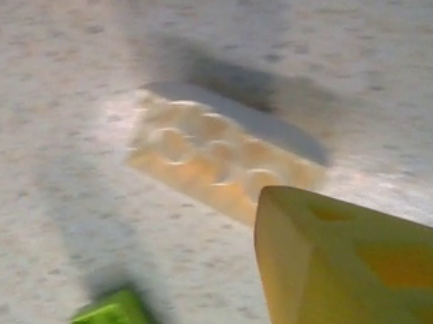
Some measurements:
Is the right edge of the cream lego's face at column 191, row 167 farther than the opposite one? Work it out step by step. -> Normal (right, down, forward): [-0.33, 0.37, -0.87]
Result: No.
